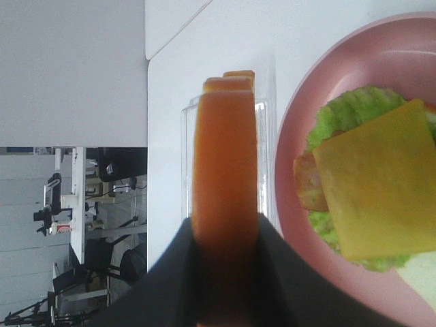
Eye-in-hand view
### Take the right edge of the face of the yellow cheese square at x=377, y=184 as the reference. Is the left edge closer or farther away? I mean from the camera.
farther away

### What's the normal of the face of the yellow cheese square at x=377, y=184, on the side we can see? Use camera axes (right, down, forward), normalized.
[-0.87, 0.03, -0.49]

